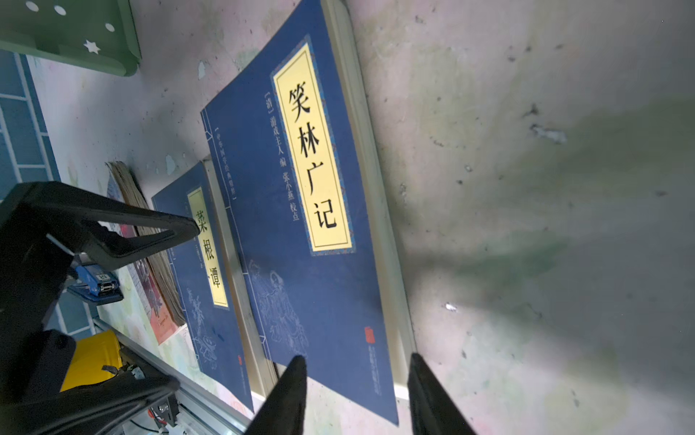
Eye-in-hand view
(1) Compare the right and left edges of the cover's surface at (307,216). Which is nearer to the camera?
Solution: Right
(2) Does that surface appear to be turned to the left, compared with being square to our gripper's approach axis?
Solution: Yes
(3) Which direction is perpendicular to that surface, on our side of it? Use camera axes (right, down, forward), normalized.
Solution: (-0.59, 0.15, -0.79)
